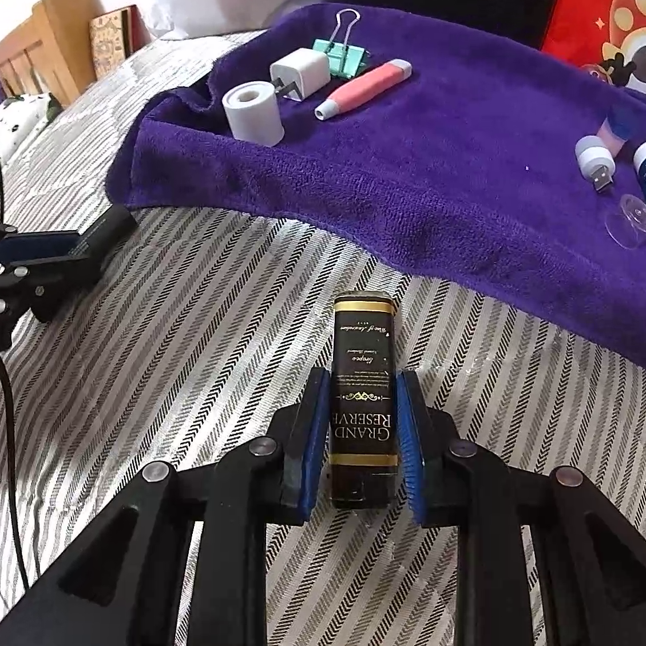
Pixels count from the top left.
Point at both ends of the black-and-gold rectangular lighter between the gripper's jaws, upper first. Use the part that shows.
<364, 291> and <364, 508>
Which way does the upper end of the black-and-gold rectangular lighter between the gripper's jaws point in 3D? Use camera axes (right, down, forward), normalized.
(0.05, -0.92, 0.40)
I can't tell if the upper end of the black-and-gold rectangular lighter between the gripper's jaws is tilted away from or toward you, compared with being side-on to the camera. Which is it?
Away
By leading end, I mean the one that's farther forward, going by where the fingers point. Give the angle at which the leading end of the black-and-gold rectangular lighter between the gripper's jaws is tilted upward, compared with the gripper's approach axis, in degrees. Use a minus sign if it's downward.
46
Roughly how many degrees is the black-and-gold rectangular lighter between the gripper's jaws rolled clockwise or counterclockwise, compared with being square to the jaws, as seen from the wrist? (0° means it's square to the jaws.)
0 degrees
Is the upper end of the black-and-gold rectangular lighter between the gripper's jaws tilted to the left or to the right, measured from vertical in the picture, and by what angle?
0 degrees
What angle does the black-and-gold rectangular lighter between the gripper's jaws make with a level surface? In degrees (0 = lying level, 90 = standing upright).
2 degrees
